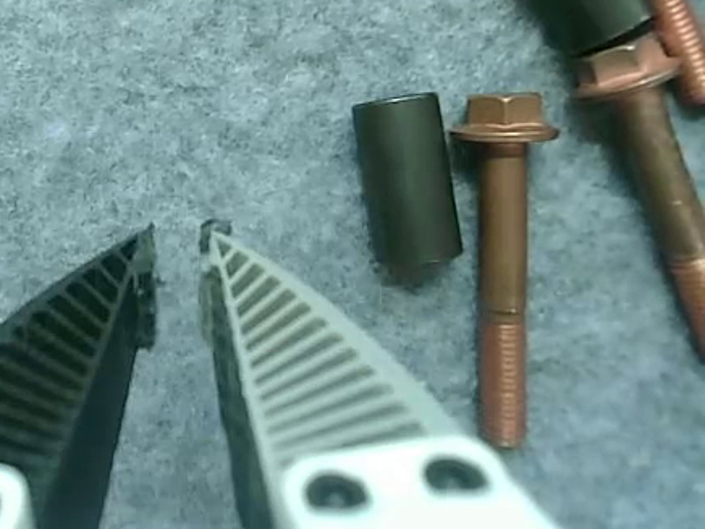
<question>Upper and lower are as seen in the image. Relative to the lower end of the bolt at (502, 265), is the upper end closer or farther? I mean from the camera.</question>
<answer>closer</answer>
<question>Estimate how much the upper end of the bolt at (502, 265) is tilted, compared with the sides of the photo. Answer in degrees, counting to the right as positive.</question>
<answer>0</answer>
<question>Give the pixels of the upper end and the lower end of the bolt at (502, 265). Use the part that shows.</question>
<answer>(501, 94) and (504, 448)</answer>
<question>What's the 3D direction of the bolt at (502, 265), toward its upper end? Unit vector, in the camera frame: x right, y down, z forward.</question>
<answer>[-0.01, -0.96, -0.28]</answer>
